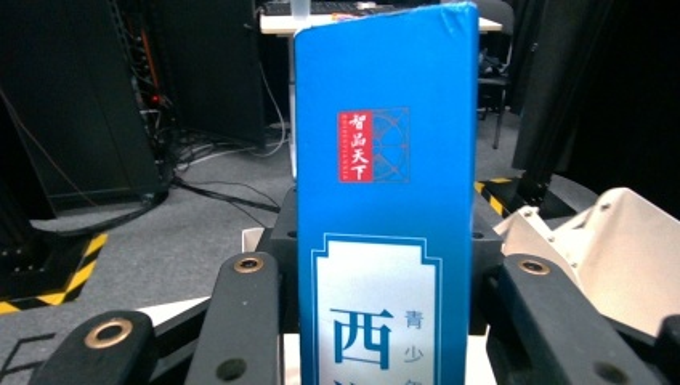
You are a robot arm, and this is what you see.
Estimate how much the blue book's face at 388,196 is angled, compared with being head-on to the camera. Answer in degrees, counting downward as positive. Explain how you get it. Normal (right, down, forward): (-0.24, 0.14, -0.96)
Result: 9
